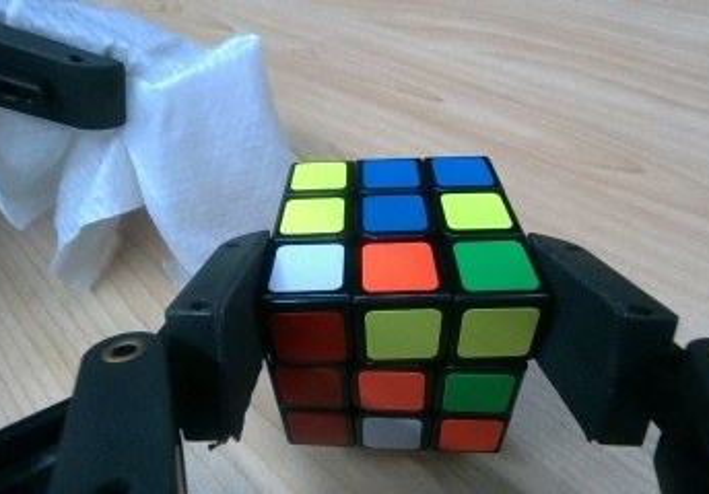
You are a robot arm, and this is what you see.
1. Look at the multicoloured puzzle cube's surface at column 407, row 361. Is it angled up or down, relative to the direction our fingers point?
Down
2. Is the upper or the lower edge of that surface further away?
Lower
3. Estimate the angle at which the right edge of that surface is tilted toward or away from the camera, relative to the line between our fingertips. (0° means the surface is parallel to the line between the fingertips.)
Toward by 2 degrees
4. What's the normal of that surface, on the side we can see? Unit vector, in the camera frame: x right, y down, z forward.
(-0.03, 0.62, -0.78)
